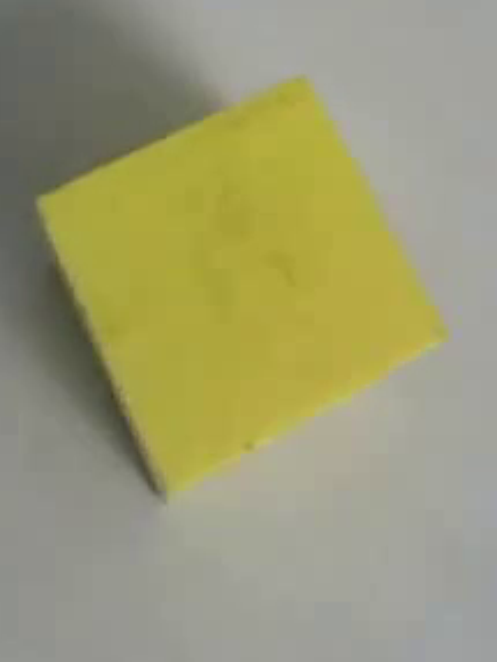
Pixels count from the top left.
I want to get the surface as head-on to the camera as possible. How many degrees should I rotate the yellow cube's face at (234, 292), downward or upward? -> turn it 6° downward
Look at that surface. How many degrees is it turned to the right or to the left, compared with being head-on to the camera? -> 1° to the right
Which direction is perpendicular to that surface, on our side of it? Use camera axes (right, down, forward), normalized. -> [0.03, -0.07, -1.00]
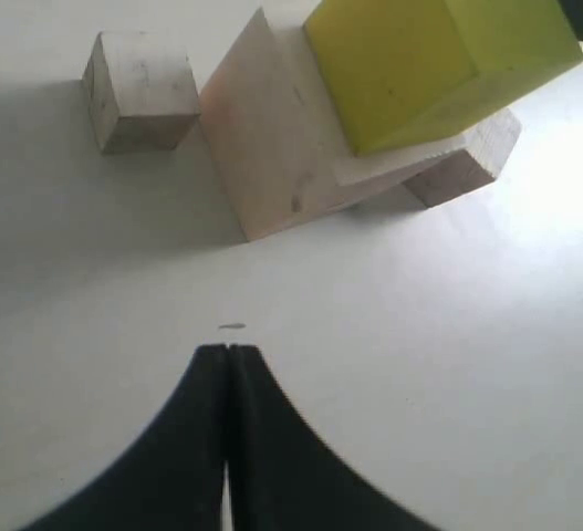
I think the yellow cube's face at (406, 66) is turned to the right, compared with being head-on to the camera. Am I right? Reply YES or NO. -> NO
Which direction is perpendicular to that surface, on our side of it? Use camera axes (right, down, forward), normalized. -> [-0.78, 0.28, -0.56]
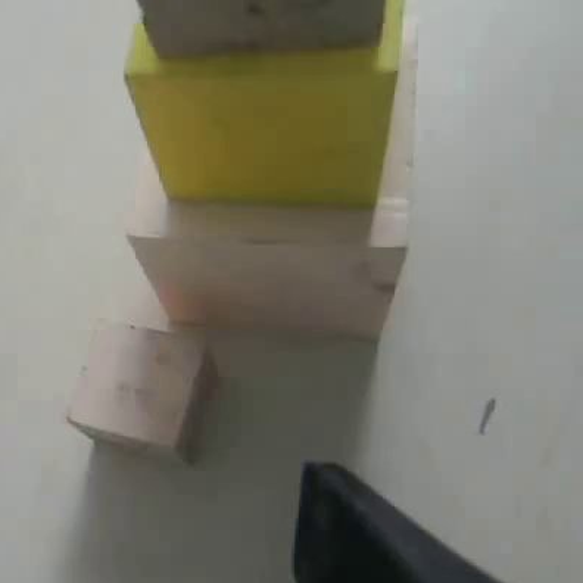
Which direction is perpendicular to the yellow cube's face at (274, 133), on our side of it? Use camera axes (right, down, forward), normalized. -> [-0.11, 0.92, -0.38]
